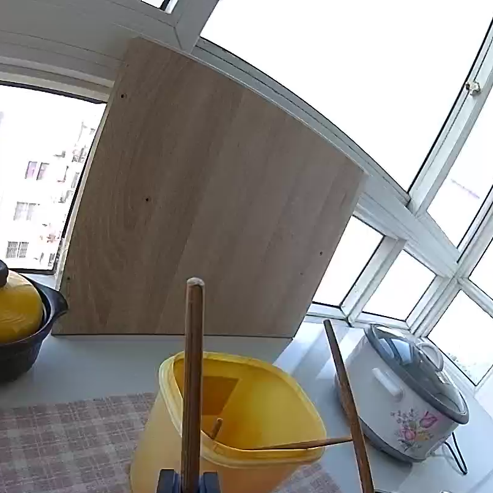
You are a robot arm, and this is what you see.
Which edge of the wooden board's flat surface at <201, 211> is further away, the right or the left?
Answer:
the right edge
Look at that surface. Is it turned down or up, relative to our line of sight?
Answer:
down
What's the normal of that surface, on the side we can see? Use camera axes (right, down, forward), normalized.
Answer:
[0.63, 0.36, -0.69]
